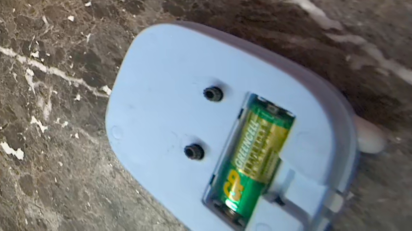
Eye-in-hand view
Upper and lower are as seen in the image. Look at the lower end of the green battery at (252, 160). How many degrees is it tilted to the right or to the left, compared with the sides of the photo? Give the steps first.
Ends: lower (229, 217); upper (275, 104)
Result: 22 deg left
